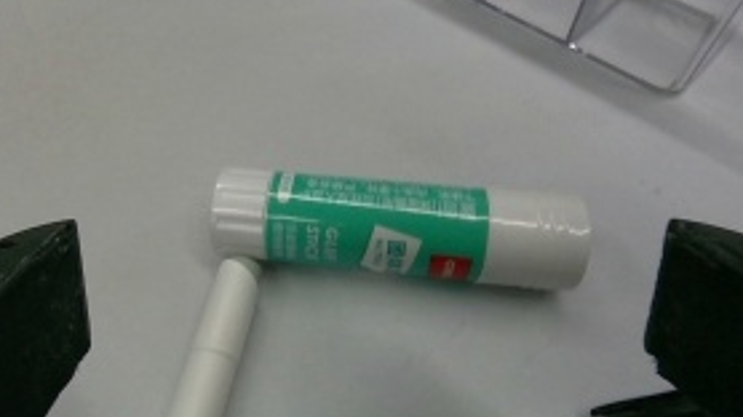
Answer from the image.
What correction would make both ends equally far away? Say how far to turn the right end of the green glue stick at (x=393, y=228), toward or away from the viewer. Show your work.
Ends: right (x=589, y=249); left (x=212, y=208)
Axis, left to right (right, down, forward): x=0.99, y=0.11, z=0.01
Result: turn it 3° toward the viewer
